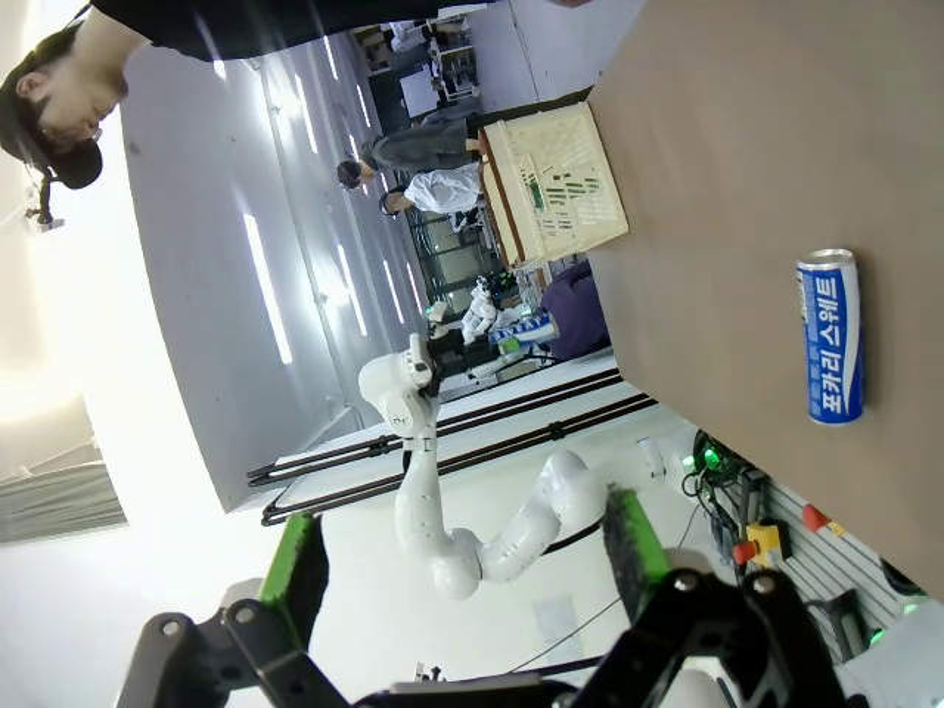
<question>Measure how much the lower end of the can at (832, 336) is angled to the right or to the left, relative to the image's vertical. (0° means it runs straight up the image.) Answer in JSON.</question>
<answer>{"direction": "right", "degrees": 5}</answer>
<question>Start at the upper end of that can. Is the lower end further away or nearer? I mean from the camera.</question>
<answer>Further away</answer>
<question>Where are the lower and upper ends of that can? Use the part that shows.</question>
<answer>(837, 424) and (821, 249)</answer>
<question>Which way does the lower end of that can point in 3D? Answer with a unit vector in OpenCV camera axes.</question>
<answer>[0.30, 0.92, 0.24]</answer>
